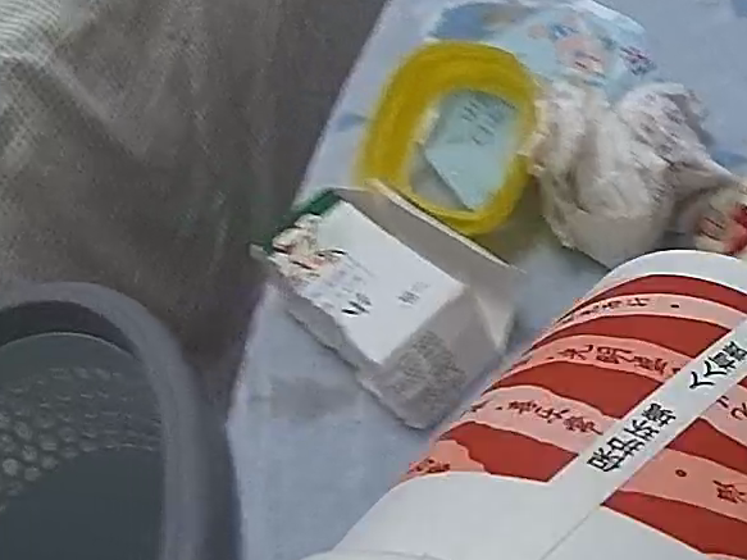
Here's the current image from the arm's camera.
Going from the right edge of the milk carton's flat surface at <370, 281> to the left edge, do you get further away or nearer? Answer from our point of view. Further away
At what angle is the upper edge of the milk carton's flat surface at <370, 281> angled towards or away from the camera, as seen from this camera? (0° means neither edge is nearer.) 44° away
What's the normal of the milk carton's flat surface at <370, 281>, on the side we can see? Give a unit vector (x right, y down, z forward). [-0.30, -0.67, -0.68]
